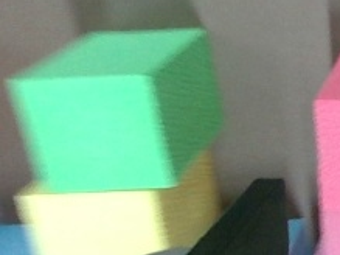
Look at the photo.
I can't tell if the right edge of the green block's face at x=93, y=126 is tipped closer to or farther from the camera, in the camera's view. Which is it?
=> closer
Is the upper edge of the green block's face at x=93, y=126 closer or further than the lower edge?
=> closer
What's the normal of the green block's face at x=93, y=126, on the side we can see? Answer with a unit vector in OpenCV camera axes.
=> [-0.37, 0.46, -0.80]
